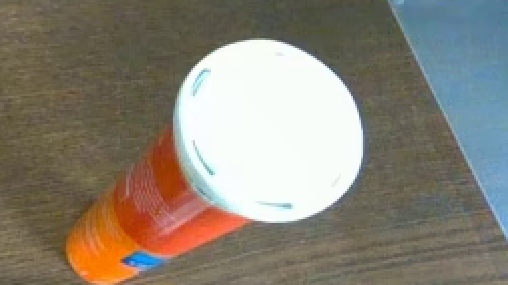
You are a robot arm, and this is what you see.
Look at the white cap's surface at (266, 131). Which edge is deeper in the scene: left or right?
right

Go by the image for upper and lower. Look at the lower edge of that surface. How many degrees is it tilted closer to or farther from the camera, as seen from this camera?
21° closer

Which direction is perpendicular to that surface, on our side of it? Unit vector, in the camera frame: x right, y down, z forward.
(0.38, -0.31, -0.87)

